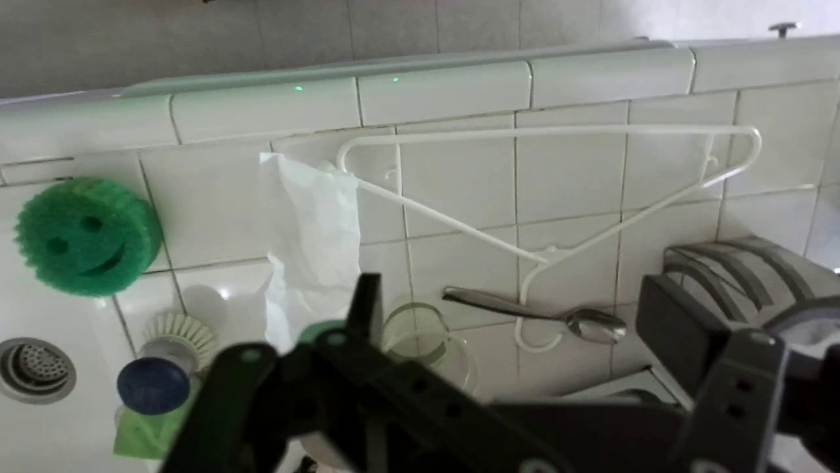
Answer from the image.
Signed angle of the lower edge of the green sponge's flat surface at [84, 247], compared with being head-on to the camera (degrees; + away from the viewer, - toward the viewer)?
24
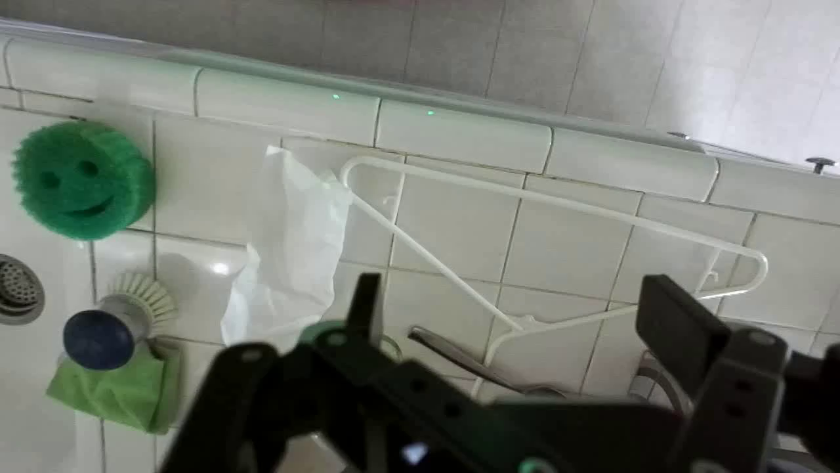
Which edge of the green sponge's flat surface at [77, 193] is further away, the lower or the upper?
the lower edge
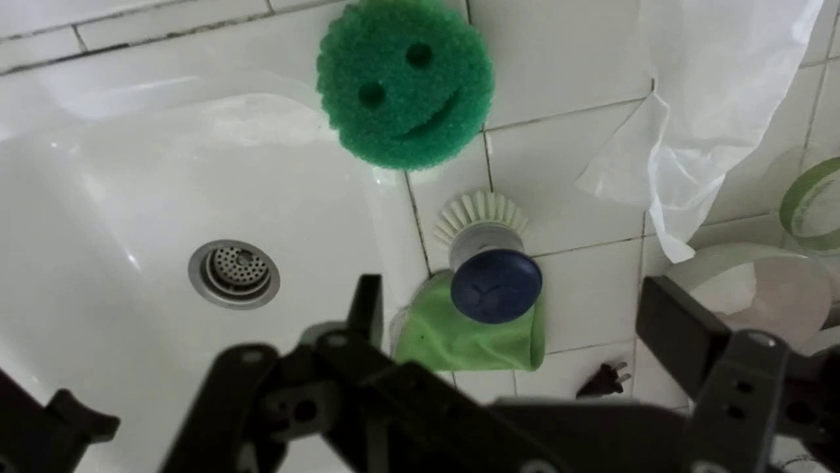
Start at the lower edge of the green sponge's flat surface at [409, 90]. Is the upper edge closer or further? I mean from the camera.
closer
